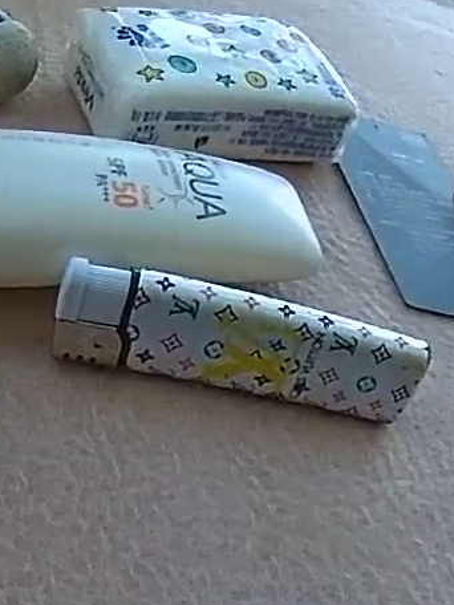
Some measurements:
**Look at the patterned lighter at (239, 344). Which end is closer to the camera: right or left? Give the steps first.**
Ends: left (54, 308); right (423, 391)
Axis, right to left (right, down, forward): [-0.95, -0.23, -0.23]
Result: Left

